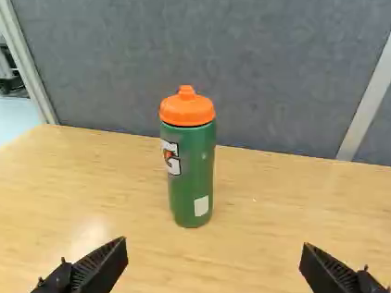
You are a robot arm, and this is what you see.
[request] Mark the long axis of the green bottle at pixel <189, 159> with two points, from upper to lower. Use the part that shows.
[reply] <185, 85> and <192, 227>
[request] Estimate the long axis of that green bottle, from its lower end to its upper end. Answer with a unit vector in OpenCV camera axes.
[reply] (-0.02, -0.90, -0.44)
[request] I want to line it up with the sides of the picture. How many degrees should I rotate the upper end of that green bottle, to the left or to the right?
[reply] Turn it 3° right.
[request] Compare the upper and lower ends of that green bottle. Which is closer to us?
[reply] Upper.
